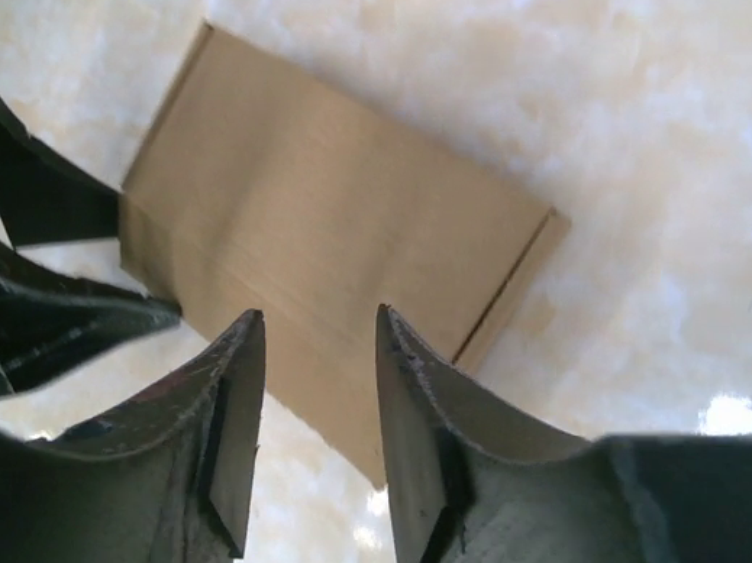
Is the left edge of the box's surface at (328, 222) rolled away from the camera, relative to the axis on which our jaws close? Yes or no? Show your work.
Normal (right, down, forward): [-0.32, -0.05, -0.95]
Line between the fingertips: [1.00, 0.00, 0.08]
Result: Yes.

